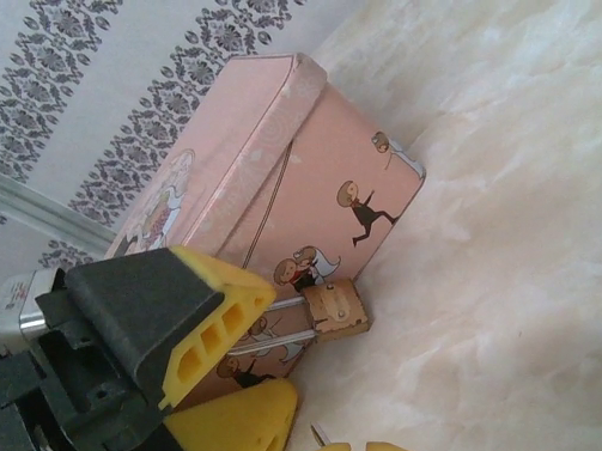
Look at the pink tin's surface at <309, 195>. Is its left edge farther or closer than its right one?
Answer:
Closer
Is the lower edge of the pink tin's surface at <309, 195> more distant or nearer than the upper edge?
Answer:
More distant
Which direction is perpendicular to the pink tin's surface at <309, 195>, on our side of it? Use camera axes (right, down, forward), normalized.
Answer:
(0.29, 0.33, -0.90)
